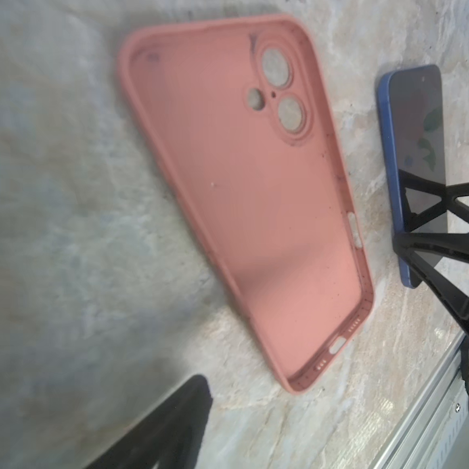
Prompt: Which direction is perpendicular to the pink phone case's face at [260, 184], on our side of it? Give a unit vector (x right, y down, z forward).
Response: (0.41, 0.12, -0.90)

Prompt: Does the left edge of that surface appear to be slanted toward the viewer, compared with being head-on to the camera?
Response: Yep.

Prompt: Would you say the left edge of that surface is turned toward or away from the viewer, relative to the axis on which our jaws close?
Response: Toward.

